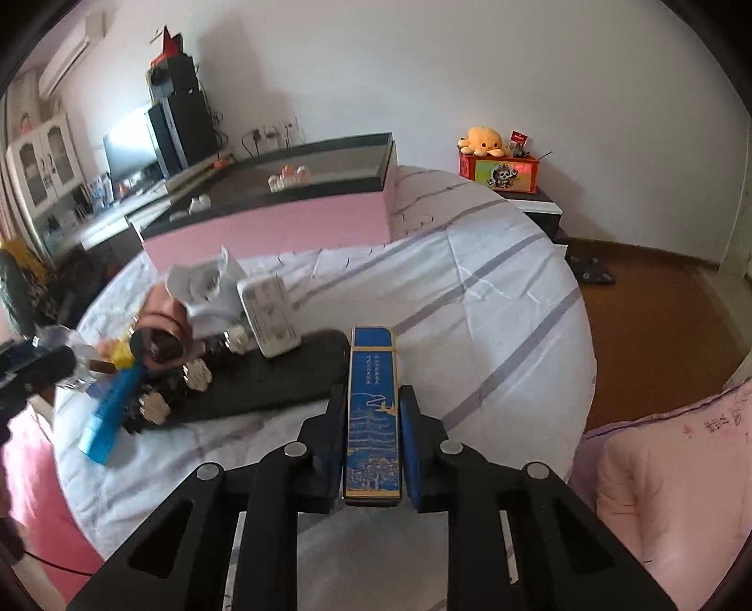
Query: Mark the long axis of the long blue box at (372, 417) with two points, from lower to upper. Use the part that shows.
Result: (374, 507) and (371, 326)
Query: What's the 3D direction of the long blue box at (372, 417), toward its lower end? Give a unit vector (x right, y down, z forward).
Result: x=0.02, y=0.53, z=-0.85
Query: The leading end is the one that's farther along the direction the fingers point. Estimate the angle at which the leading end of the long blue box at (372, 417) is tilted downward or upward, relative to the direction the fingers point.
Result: Up by 20°
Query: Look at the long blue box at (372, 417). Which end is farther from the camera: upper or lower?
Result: Upper
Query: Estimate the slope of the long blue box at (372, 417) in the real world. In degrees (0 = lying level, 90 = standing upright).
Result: 10°
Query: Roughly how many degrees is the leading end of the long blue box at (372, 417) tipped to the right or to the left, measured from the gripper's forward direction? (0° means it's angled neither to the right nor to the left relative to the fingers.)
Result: 0°
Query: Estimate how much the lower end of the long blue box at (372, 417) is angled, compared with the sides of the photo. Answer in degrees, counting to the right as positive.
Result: 1
